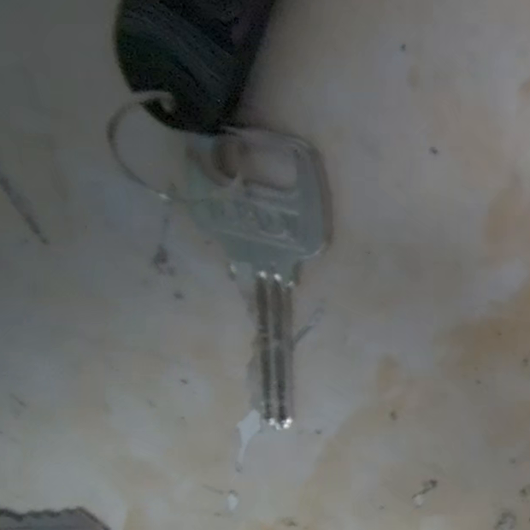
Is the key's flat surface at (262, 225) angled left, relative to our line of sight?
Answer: yep
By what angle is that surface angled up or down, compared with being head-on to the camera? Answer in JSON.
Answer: {"direction": "down", "degrees": 4}
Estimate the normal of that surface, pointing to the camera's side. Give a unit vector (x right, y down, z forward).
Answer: x=-0.66, y=0.10, z=-0.75
